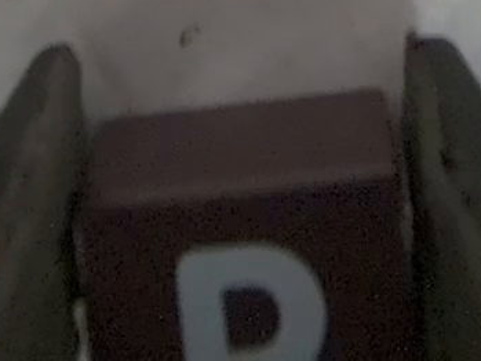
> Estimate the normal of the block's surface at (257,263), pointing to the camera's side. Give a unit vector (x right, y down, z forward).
x=0.00, y=0.47, z=-0.88
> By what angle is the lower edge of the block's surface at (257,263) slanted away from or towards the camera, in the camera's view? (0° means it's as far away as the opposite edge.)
Away by 31 deg
